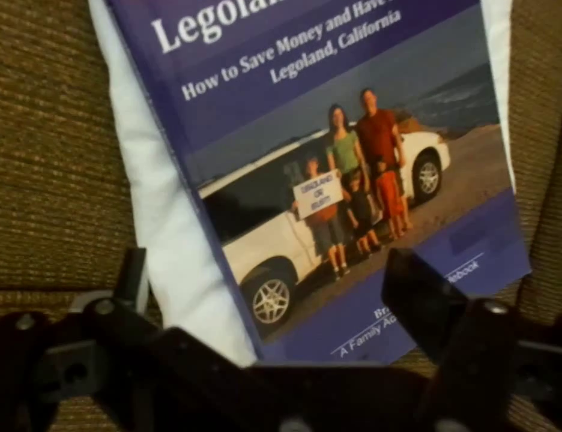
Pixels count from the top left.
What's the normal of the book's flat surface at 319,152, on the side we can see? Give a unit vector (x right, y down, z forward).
x=0.55, y=0.19, z=-0.81
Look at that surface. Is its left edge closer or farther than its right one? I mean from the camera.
closer
